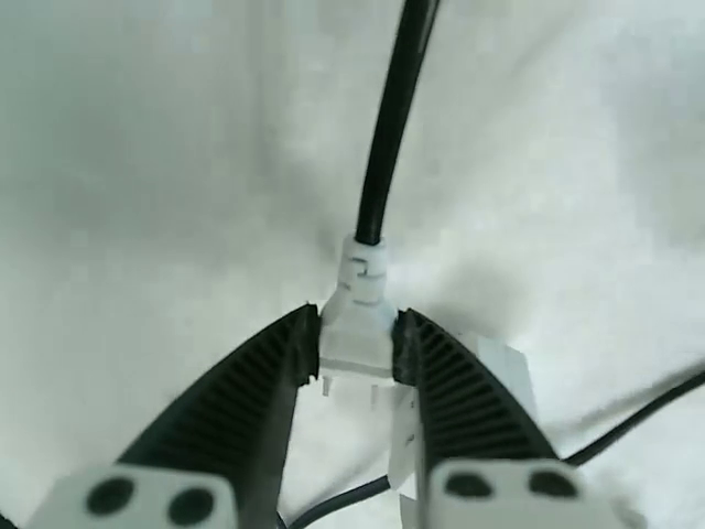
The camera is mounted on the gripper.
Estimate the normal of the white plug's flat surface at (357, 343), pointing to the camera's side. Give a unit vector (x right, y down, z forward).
(-0.10, 0.06, -0.99)

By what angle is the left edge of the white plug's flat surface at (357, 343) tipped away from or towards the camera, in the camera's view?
5 degrees away.

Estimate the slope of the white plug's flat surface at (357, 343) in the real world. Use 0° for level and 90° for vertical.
23 degrees.

